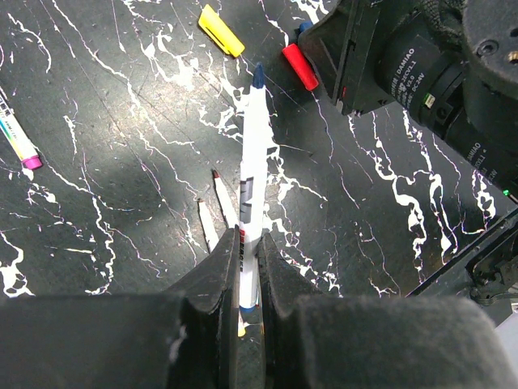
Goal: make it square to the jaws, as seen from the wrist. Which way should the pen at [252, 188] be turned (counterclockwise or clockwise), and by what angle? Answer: turn it CCW by 3 deg
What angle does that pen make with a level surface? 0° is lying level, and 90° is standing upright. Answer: 26 deg
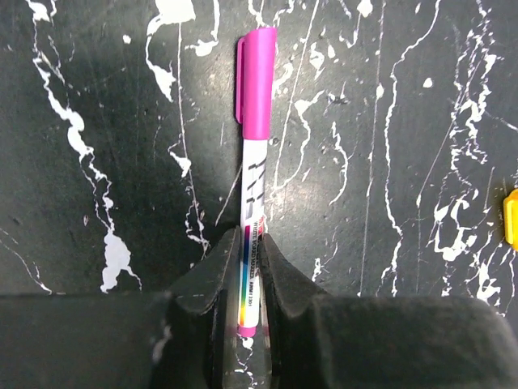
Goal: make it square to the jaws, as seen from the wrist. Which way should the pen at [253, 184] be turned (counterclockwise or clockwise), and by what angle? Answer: turn it CCW by 2 deg
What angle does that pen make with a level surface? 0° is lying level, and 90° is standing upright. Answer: 1 deg
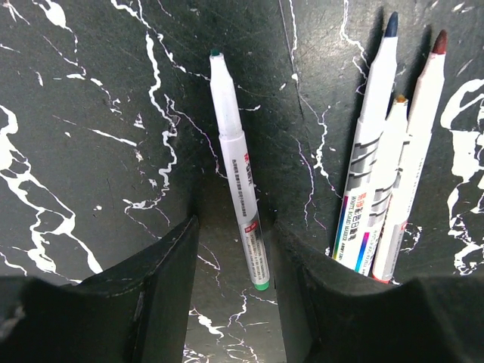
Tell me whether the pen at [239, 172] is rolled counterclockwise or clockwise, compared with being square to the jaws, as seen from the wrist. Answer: CCW
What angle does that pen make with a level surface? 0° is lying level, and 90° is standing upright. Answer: 3 deg
